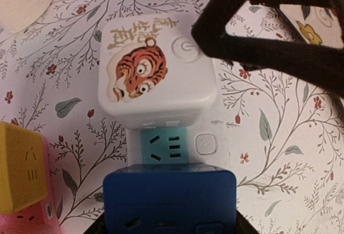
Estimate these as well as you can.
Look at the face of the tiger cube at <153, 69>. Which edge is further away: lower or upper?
Upper

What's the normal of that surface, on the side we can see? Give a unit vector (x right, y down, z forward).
(0.02, -0.21, -0.98)

